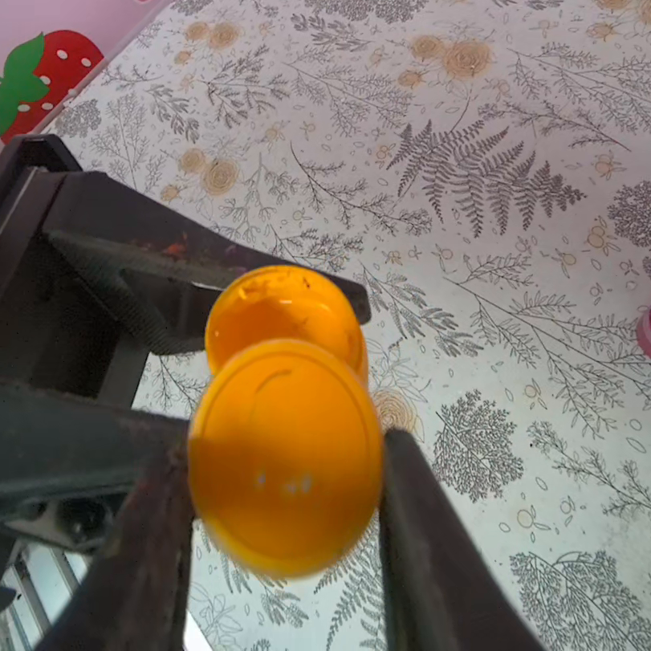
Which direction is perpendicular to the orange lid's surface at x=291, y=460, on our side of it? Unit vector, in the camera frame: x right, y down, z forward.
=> [0.03, 0.04, -1.00]
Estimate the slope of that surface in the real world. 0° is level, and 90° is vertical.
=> 23 degrees
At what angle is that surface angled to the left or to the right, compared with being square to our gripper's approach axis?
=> 3 degrees left
